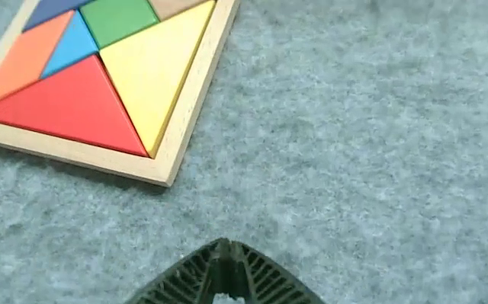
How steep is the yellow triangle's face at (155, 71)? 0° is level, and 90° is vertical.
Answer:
1°.
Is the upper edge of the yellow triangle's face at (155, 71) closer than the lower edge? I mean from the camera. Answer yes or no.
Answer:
No.
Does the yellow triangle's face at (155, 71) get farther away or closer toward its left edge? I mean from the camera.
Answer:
Farther away.
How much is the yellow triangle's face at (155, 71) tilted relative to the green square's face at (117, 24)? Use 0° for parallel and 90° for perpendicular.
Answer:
1°.
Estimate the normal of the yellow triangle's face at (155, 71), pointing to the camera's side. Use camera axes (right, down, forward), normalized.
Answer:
(-0.08, -0.42, -0.91)
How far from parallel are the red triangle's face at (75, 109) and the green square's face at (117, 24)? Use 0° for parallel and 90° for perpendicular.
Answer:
1°.
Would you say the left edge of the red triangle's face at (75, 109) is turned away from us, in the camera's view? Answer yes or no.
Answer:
Yes.
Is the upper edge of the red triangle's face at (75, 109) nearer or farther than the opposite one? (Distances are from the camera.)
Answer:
Farther.
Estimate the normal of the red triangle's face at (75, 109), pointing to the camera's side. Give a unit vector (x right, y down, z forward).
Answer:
(-0.09, -0.41, -0.91)
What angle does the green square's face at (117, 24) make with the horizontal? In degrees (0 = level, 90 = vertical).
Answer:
1°.
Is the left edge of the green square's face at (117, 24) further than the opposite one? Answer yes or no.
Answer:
Yes.
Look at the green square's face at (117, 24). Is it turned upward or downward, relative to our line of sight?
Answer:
Up.
